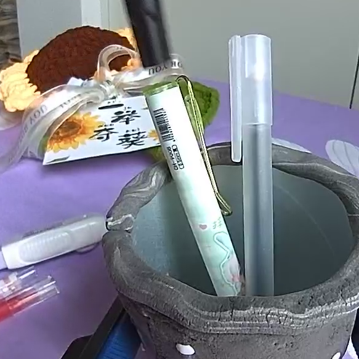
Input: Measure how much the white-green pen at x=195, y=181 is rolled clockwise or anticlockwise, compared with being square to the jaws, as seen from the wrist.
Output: 15 degrees anticlockwise
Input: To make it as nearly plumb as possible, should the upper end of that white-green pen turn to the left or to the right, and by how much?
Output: Turn it 17 degrees right
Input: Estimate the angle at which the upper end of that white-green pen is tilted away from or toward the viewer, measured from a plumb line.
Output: 23 degrees away
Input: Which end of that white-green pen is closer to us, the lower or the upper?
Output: Upper
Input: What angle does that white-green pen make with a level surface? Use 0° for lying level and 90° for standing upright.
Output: 63 degrees
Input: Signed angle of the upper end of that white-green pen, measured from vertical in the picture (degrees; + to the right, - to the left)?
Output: -16
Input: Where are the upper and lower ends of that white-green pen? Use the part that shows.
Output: x=162, y=63 and x=231, y=297
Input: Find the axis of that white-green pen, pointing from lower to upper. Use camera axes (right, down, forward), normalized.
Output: (-0.29, -0.95, -0.14)
